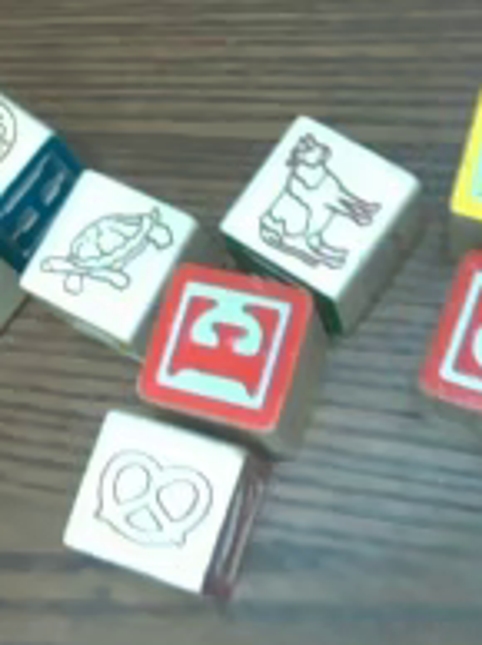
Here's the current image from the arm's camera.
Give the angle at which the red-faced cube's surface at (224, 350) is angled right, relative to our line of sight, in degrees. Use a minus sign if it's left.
-10
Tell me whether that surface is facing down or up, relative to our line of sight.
up
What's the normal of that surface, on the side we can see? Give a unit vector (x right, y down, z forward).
(-0.16, -0.28, -0.95)
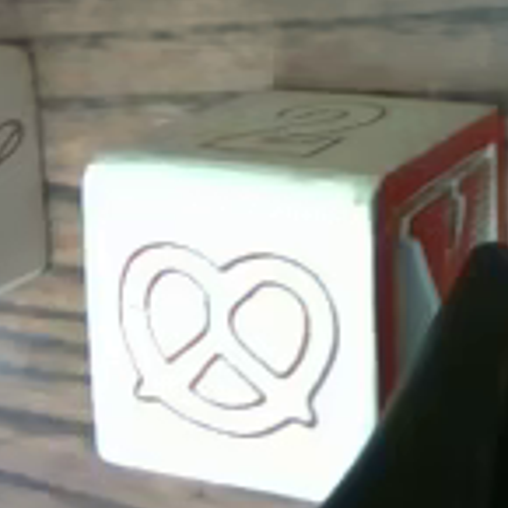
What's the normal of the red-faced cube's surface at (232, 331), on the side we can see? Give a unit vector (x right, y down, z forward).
(-0.56, 0.26, -0.78)
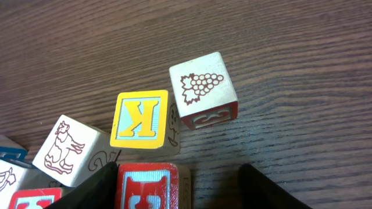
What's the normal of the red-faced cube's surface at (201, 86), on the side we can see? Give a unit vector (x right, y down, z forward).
(-0.20, -0.34, -0.92)
